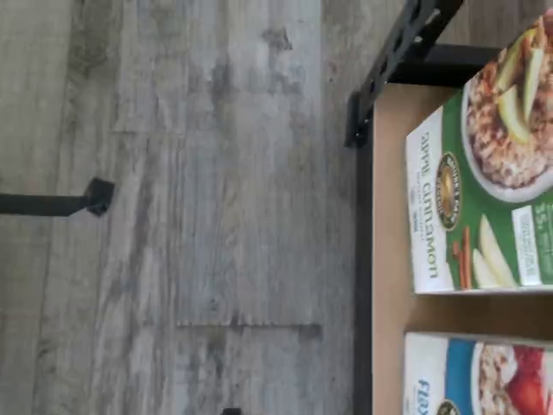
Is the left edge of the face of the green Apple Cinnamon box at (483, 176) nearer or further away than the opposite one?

Further away.

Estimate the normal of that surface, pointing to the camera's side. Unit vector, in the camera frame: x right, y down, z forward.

(-0.99, -0.01, -0.11)

